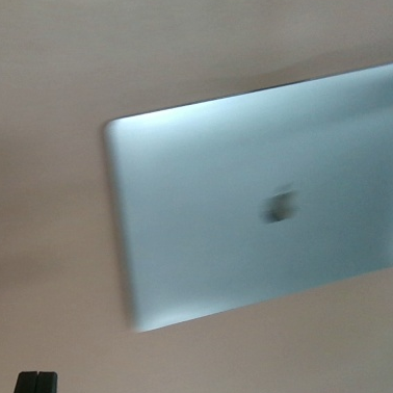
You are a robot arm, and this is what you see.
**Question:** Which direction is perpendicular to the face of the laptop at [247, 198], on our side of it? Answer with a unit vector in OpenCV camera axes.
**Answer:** x=0.46, y=0.27, z=-0.85

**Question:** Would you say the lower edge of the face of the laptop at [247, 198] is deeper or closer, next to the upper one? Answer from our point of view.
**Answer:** deeper

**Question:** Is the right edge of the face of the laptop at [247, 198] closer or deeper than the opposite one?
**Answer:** deeper

